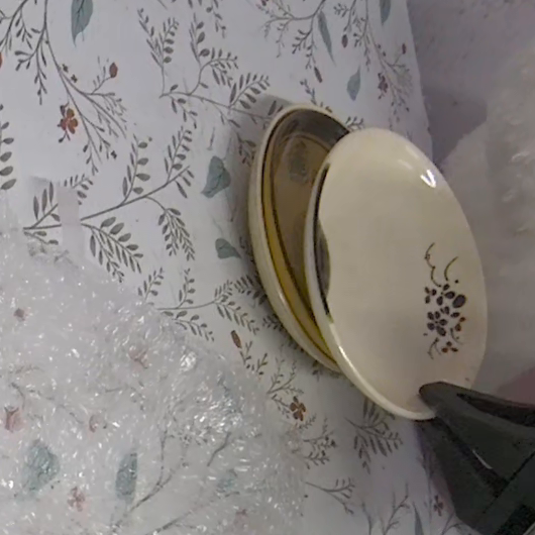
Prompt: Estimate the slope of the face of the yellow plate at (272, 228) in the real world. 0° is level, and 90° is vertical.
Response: 2°.

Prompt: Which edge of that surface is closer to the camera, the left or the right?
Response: Left.

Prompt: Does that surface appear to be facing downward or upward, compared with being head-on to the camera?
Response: Up.

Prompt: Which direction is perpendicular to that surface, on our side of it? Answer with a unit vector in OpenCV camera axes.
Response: (0.85, -0.33, -0.41)

